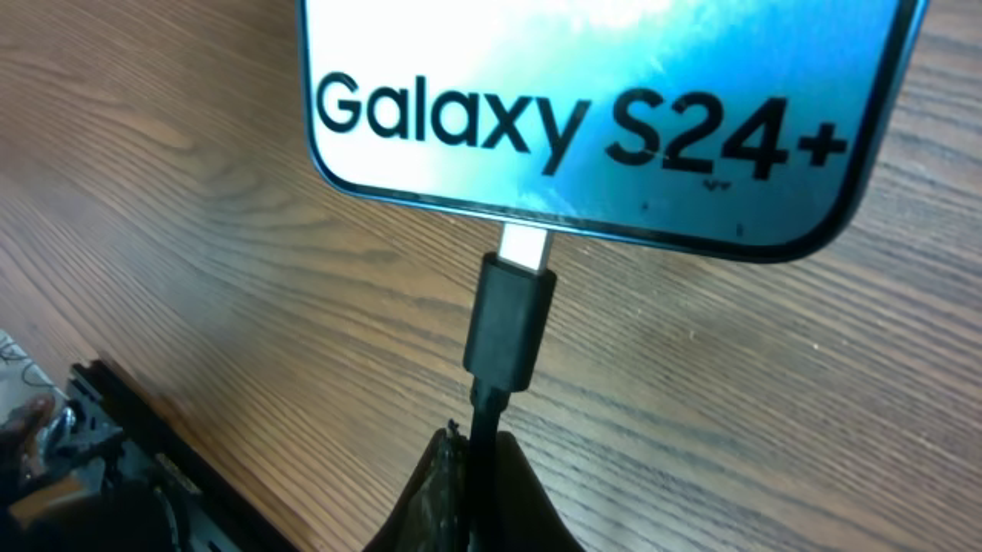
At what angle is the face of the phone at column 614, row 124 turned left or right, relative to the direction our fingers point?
20 degrees left
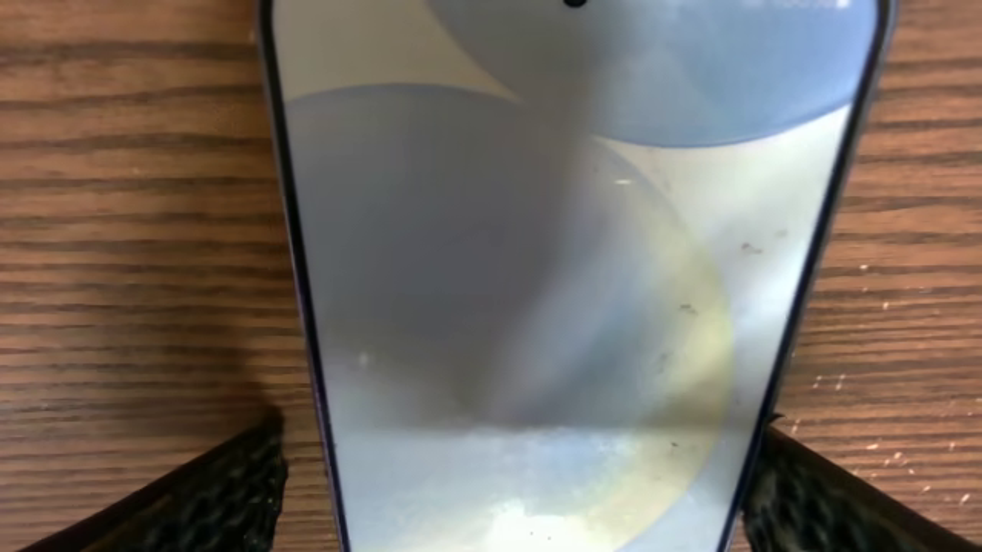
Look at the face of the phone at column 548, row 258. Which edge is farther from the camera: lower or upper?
Lower
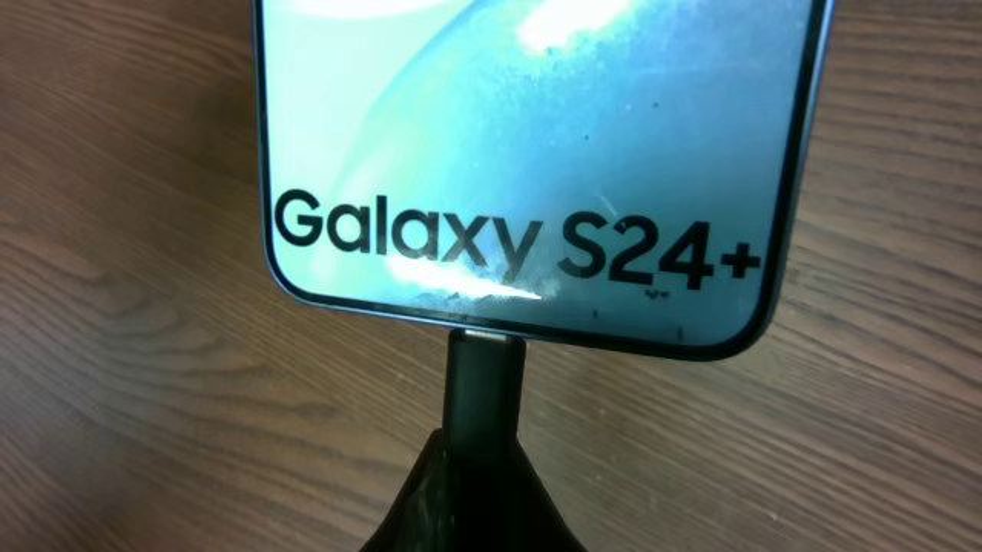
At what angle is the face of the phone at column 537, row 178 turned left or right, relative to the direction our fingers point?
14 degrees left
